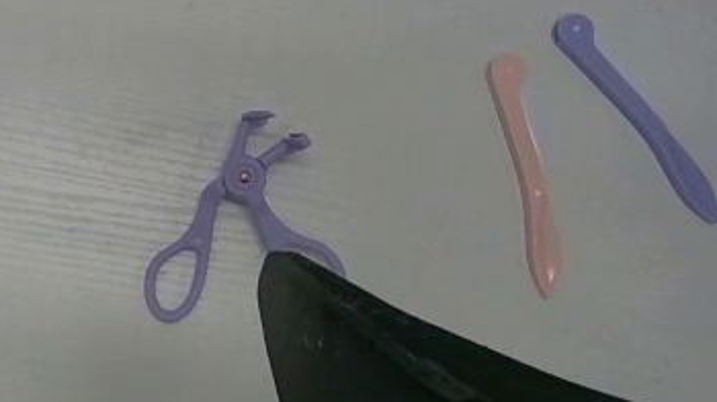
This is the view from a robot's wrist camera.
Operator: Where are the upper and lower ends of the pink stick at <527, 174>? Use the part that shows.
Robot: <499, 55> and <556, 297>
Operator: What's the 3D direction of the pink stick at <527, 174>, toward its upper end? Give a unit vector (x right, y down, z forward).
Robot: [-0.18, -0.98, 0.05]
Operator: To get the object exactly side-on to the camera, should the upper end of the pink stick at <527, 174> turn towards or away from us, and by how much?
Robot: turn it towards us by 3 degrees
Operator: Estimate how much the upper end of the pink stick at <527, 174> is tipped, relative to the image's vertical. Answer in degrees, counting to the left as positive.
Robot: 13
